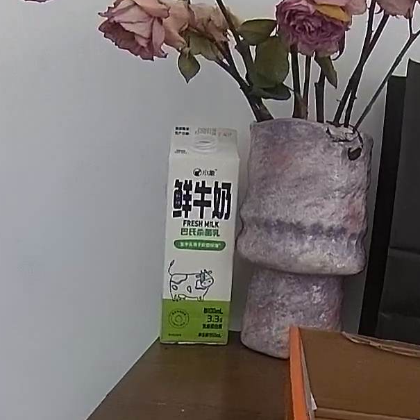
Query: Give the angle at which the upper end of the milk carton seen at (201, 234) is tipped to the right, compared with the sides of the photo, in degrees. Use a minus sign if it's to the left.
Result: 3
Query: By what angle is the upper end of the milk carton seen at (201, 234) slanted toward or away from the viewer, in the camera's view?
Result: Toward the viewer by 4°
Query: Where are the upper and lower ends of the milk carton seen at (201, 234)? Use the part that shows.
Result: (207, 125) and (195, 344)
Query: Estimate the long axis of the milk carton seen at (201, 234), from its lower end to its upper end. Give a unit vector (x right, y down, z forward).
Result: (0.05, -1.00, -0.02)
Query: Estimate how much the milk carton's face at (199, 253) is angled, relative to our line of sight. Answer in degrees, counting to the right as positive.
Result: 3
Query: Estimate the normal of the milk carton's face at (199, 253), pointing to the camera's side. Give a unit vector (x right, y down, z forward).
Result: (0.07, 0.04, -1.00)
